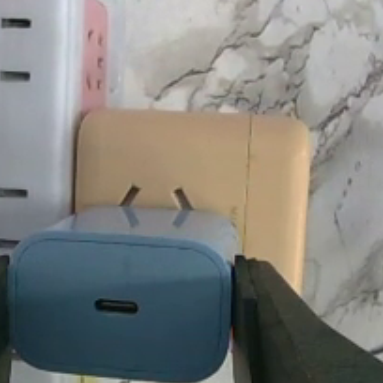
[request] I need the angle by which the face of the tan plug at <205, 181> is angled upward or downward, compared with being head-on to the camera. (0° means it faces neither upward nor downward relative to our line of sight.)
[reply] Downward by 2 degrees.
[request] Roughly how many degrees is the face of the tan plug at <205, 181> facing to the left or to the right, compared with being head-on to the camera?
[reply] To the left by 2 degrees.
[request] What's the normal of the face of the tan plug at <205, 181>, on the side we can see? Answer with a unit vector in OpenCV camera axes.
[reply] [-0.06, 0.05, -1.00]
